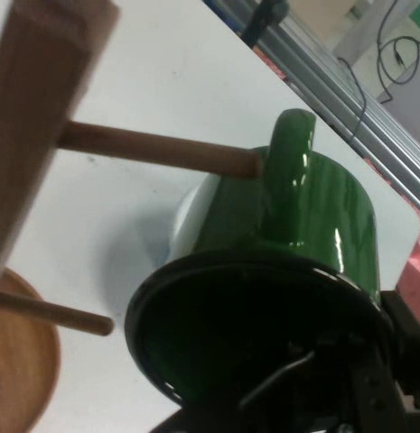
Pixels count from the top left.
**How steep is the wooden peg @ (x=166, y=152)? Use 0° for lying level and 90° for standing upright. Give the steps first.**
Ends: left (x=58, y=133); right (x=263, y=168)
Axis, right to left (right, down, forward): [-0.96, -0.18, 0.23]
Up: [0.51, -0.47, -0.72]
Result: 35 degrees.

